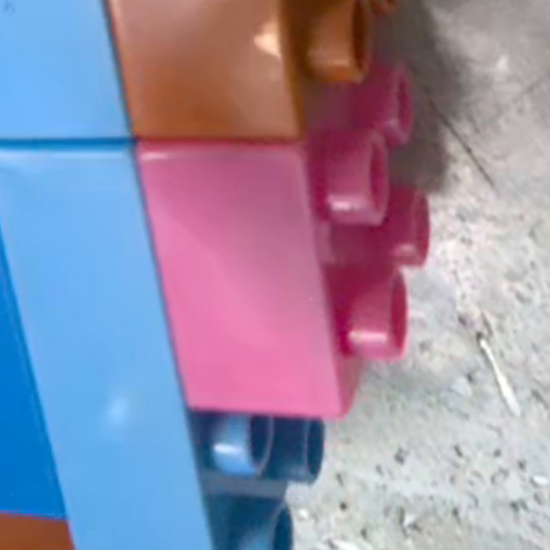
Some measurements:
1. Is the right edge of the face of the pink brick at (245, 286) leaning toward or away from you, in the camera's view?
Toward.
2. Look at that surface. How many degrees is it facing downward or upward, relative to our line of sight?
Down by 37 degrees.
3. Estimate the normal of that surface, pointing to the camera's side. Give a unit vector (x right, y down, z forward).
x=-0.23, y=0.57, z=-0.79
